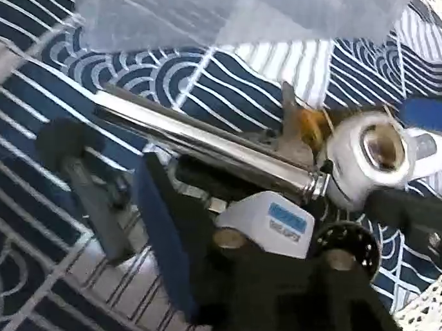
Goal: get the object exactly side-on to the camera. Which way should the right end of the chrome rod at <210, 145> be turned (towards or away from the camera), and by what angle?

Turn it towards the camera by 6°

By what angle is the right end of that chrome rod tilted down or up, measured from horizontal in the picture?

Down by 22°

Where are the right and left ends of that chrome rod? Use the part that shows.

<324, 192> and <94, 97>

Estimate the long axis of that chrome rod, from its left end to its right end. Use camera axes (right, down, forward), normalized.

(0.91, 0.38, 0.14)

